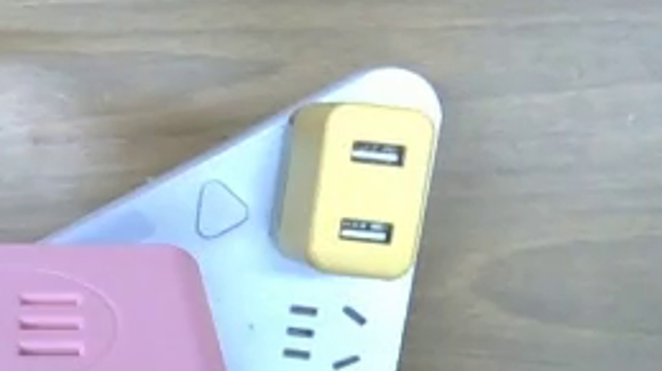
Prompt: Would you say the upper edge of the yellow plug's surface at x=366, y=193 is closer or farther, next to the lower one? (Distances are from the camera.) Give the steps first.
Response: Normal (right, down, forward): (0.07, 0.16, -0.98)
Result: Closer.

